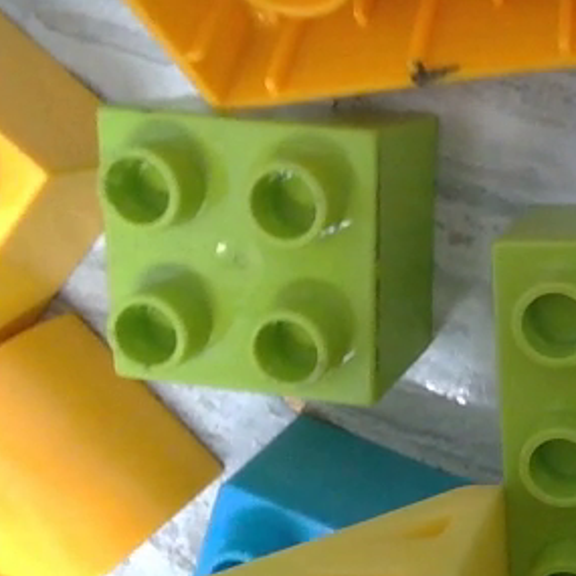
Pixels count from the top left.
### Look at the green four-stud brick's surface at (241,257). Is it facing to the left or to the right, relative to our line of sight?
to the left

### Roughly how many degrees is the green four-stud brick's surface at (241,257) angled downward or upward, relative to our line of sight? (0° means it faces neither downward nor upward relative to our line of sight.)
downward by 18°

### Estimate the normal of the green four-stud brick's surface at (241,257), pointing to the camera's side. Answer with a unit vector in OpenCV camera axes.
x=-0.47, y=0.30, z=-0.83

